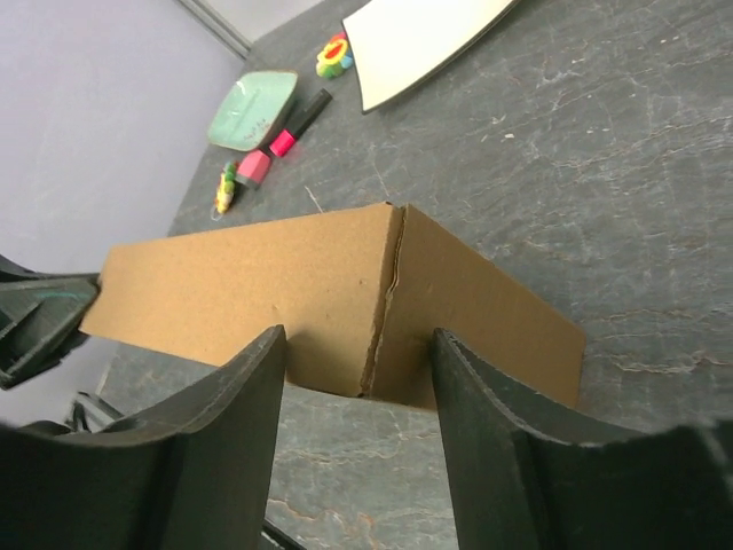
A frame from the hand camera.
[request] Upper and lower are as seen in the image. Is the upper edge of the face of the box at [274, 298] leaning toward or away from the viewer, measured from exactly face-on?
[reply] away
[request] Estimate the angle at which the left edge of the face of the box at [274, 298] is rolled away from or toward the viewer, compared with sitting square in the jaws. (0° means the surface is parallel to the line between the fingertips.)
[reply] 40 deg away
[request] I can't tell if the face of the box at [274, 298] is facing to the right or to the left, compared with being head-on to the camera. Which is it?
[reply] left
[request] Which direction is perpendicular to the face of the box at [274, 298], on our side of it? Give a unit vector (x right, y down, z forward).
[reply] [-0.64, -0.30, -0.70]
